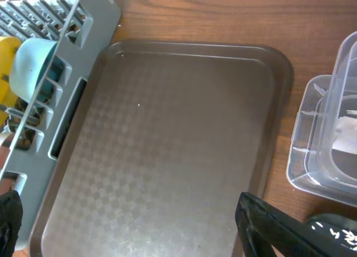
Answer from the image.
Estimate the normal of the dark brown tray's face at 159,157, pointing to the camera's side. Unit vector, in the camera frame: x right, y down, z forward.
[-0.22, -0.28, -0.93]
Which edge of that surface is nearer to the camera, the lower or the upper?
lower
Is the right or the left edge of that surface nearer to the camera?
right
